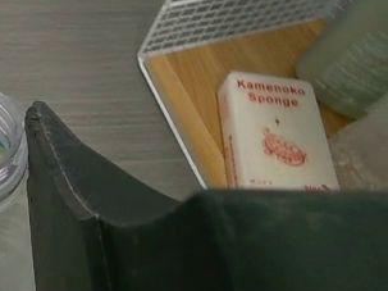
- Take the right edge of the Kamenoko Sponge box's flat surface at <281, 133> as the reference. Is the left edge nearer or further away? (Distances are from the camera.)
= nearer
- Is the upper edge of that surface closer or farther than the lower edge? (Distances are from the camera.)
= farther
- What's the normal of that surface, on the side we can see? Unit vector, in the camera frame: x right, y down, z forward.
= [0.33, -0.42, -0.85]
